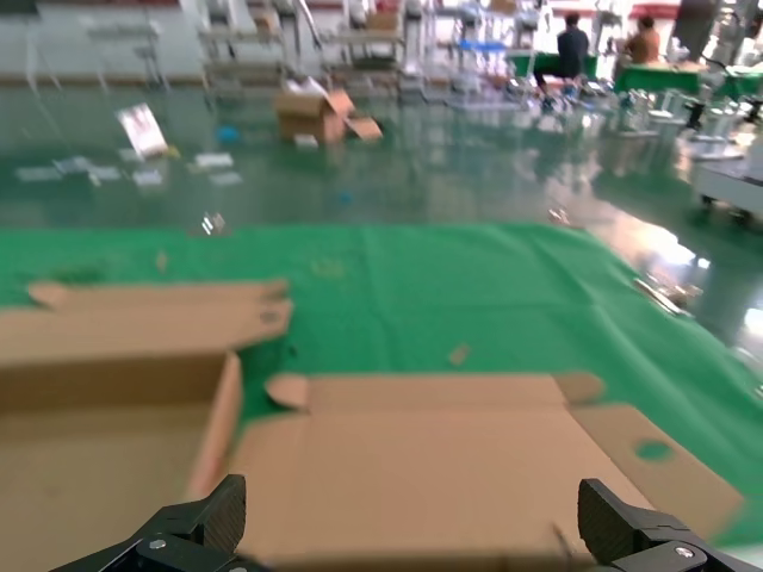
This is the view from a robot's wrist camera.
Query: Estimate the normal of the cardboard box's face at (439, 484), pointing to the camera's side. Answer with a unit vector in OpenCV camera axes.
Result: [-0.01, -0.98, -0.21]
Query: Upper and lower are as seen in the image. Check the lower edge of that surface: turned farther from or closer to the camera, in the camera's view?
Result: closer
